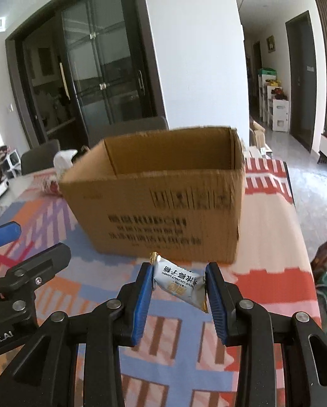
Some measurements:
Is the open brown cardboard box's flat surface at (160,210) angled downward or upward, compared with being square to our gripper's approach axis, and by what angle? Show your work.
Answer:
Normal (right, down, forward): [-0.24, 0.65, -0.72]
Fingers: [0.08, -0.19, 0.98]
Result: downward by 30 deg
